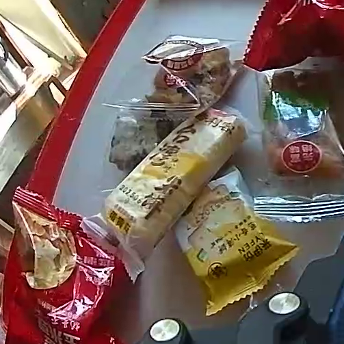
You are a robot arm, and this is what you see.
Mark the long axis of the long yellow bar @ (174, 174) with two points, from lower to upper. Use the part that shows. (115, 239) and (237, 112)
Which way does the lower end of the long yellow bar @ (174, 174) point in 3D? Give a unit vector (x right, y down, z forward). [-0.71, 0.67, -0.24]
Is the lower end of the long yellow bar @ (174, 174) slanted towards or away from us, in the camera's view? Towards us
